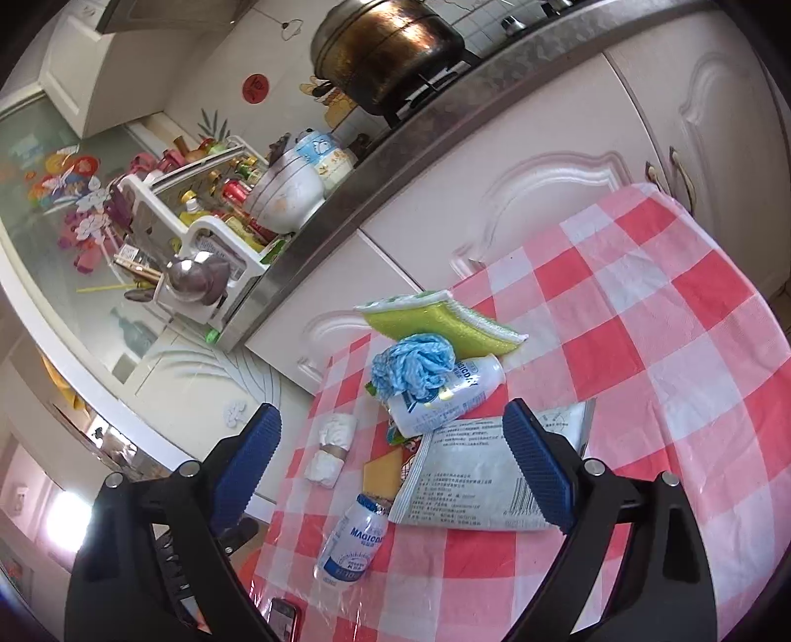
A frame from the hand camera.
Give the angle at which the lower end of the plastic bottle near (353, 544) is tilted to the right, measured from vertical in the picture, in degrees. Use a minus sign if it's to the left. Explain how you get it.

Ends: lower (328, 586); upper (377, 501)
Result: -30

